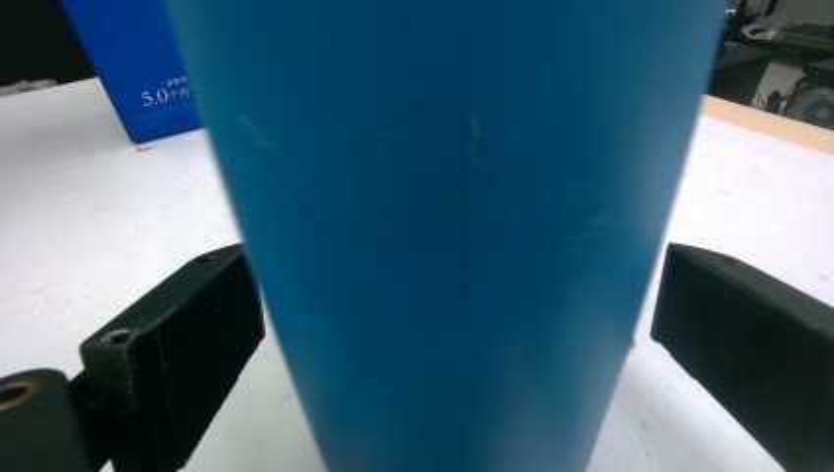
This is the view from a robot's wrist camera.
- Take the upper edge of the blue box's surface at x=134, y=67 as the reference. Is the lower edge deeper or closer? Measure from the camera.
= deeper
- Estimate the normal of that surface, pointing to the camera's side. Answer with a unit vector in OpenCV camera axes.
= [0.51, 0.52, -0.68]
